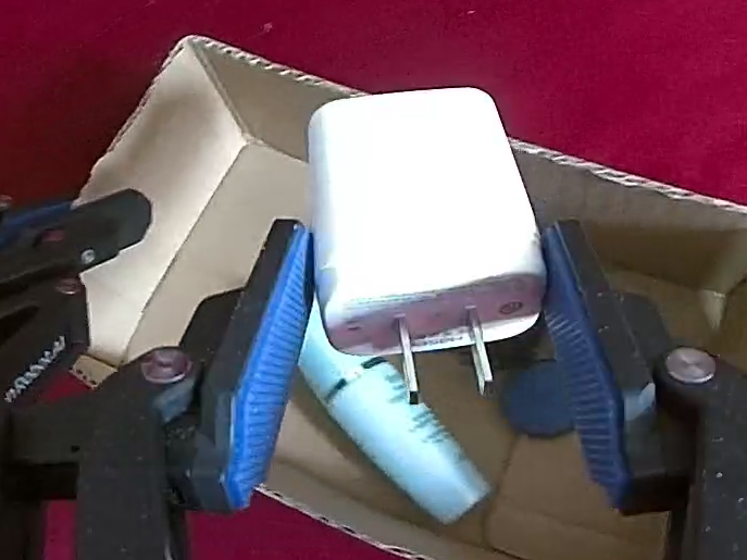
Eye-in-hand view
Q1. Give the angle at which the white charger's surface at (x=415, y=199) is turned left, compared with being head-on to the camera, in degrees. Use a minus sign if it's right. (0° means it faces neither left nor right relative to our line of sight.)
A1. 4

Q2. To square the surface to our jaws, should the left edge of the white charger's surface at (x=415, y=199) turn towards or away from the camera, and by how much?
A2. Turn it towards the camera by 3°.

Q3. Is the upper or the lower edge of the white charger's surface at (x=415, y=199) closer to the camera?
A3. Lower.

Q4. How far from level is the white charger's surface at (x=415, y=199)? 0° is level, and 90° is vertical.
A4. 10°.

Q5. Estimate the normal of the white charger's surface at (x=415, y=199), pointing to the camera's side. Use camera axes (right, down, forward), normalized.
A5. x=-0.11, y=-0.45, z=-0.89

